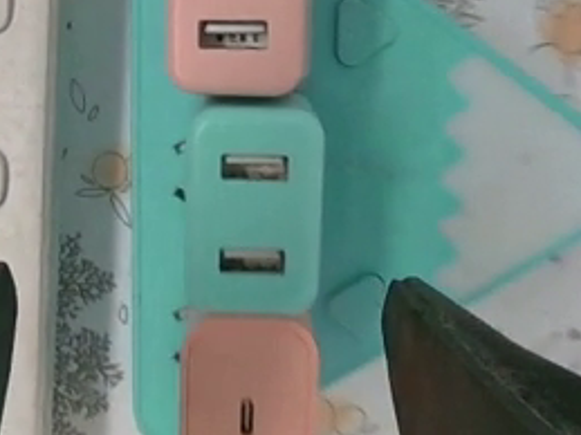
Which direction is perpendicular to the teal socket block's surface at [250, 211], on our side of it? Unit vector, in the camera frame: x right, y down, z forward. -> x=0.07, y=0.23, z=-0.97
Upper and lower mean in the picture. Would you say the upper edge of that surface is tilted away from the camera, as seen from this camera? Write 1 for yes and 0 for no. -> 0
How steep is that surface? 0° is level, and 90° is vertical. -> 6°
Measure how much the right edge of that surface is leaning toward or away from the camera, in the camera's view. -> Away from the camera by 1°
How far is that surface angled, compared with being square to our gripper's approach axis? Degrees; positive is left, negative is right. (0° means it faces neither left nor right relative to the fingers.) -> 1
